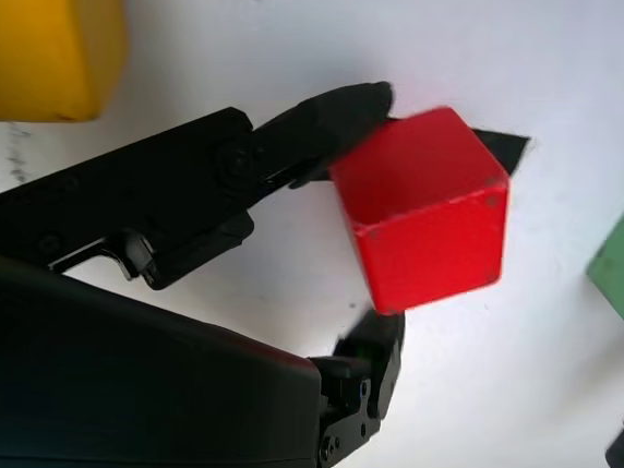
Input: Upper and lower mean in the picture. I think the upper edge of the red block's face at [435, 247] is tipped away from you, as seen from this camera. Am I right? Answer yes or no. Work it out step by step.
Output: Normal (right, down, forward): [0.16, 0.68, -0.72]
Result: No
